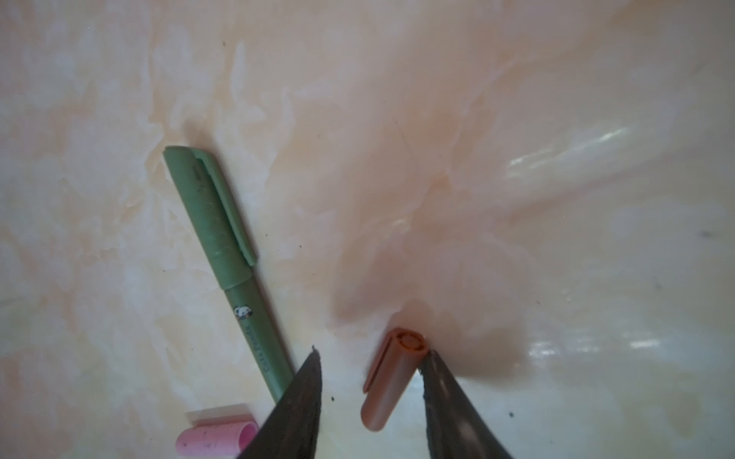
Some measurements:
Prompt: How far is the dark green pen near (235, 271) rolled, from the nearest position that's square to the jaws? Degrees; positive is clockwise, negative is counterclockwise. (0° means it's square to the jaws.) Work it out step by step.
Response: Ends: upper (183, 143); lower (286, 395)
Axis, lower to upper (right, down, forward): [-0.33, -0.93, -0.16]
Fingers: [0.00, -0.49, 0.87]
Result: -20

